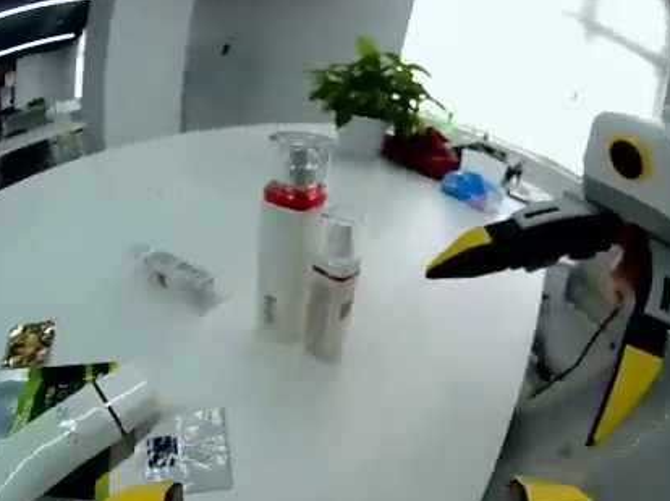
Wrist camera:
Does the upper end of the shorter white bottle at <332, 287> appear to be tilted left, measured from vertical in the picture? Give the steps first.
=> Ends: upper <344, 215>; lower <320, 359>
Result: no
